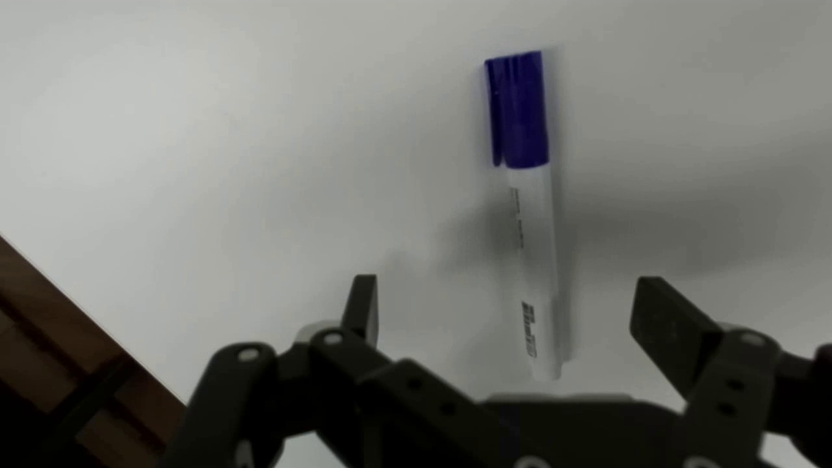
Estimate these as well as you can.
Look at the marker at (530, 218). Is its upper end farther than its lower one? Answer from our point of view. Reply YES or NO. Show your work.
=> Ends: upper (515, 54); lower (546, 380)
Axis, lower to upper (right, down, forward): (-0.18, -0.90, -0.39)
Result: NO
